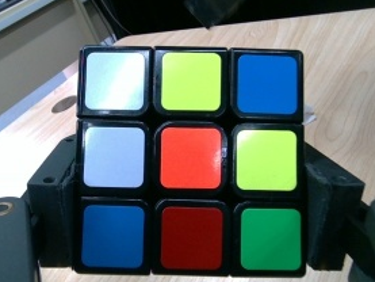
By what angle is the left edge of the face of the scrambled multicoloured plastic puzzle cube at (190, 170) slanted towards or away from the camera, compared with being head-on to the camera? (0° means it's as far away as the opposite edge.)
towards the camera by 6°
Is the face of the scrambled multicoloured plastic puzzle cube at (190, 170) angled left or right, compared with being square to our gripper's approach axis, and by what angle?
left by 3°
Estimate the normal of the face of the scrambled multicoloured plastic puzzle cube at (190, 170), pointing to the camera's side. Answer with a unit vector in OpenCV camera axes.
(0.09, -0.10, -0.99)
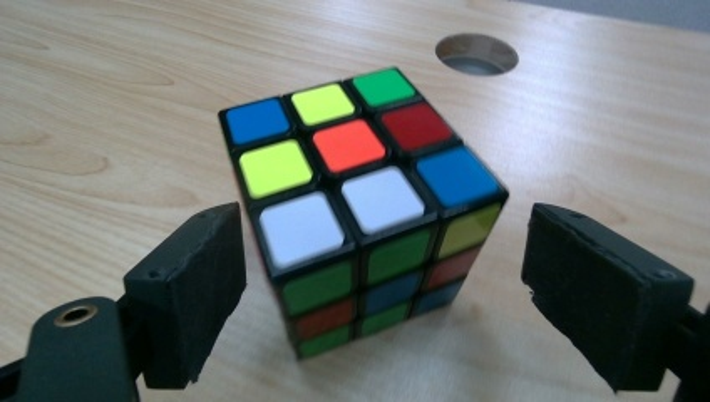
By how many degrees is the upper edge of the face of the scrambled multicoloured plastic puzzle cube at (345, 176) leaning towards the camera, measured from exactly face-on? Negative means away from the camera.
-40
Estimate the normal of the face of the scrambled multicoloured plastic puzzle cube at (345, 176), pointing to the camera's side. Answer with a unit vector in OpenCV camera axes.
(-0.01, -0.59, -0.80)
